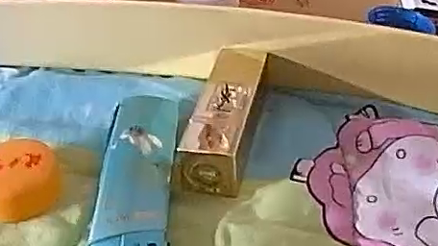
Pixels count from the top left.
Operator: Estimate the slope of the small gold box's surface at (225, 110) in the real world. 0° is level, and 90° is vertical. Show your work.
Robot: Normal (right, down, forward): (-0.04, -0.78, -0.63)
Up: (-0.02, -0.79, -0.61)
Result: 2 degrees.
